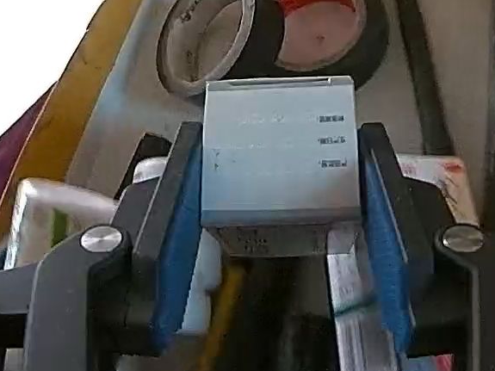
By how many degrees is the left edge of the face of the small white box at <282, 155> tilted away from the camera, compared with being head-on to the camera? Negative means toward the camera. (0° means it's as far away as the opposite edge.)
3
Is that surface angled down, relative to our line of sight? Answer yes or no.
no
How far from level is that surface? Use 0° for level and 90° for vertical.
18 degrees
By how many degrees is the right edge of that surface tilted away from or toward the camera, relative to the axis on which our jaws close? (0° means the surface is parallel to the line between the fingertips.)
toward by 3 degrees
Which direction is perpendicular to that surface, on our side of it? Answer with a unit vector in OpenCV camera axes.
[-0.11, -0.19, -0.98]
